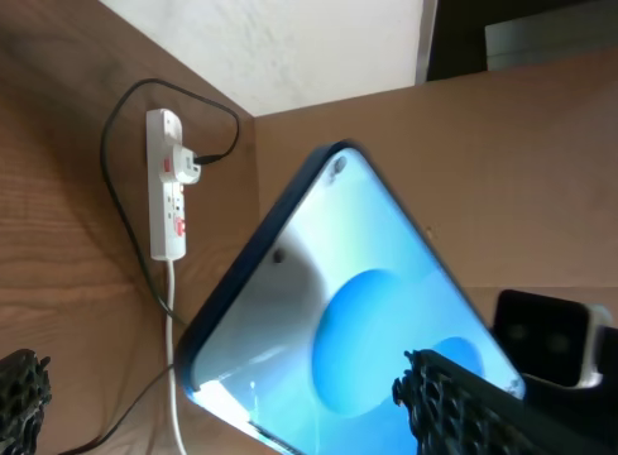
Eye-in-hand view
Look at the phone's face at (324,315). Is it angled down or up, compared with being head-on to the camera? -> down
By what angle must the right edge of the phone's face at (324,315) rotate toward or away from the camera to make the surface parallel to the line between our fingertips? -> turn it 29 deg toward the camera
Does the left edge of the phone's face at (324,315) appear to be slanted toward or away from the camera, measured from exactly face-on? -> toward
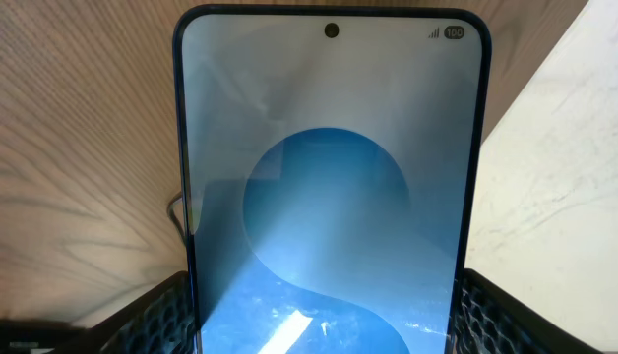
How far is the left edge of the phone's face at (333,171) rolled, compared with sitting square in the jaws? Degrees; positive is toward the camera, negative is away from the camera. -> -3
